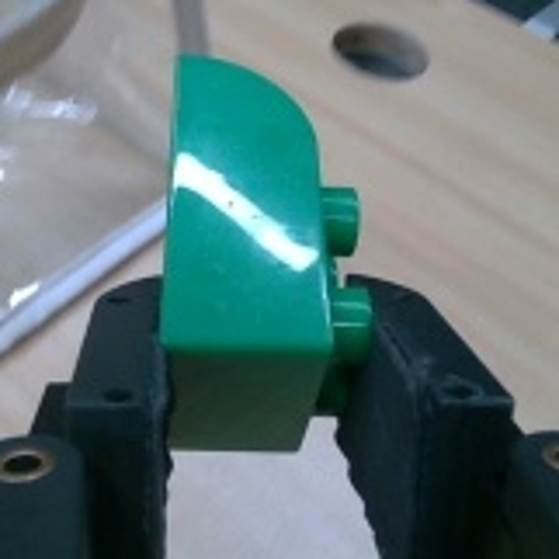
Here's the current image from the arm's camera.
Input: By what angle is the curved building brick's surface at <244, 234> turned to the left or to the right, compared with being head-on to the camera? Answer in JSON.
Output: {"direction": "right", "degrees": 4}
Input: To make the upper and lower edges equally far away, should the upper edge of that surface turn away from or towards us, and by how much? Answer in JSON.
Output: {"turn": "towards", "degrees": 35}
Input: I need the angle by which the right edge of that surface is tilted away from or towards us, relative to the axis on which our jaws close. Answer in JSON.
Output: {"direction": "towards", "degrees": 1}
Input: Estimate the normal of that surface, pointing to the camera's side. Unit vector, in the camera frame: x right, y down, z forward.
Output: (0.10, -0.53, -0.85)
